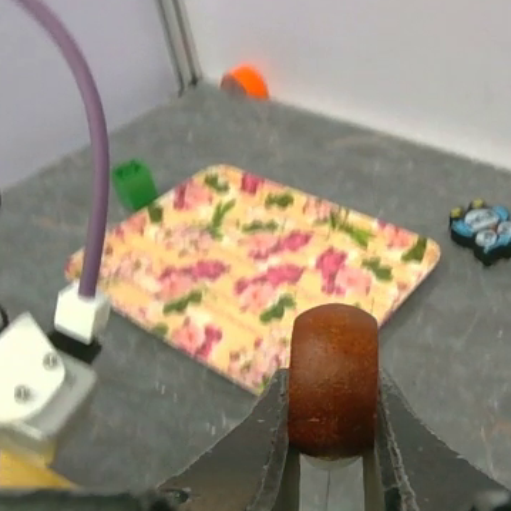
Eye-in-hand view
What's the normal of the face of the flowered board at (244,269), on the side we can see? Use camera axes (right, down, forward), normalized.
x=-0.18, y=-0.77, z=-0.61
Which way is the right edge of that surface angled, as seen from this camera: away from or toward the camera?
toward the camera
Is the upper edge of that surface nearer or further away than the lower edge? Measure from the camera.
further away
